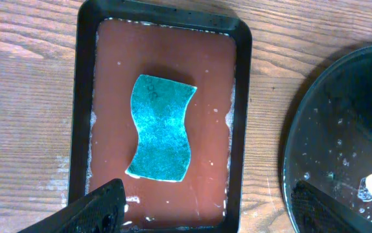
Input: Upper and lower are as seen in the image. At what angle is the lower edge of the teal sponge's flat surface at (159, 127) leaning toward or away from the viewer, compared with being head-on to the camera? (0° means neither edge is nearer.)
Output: 5° away from the viewer
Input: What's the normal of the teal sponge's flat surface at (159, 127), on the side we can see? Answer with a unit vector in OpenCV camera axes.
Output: x=-0.01, y=0.04, z=-1.00
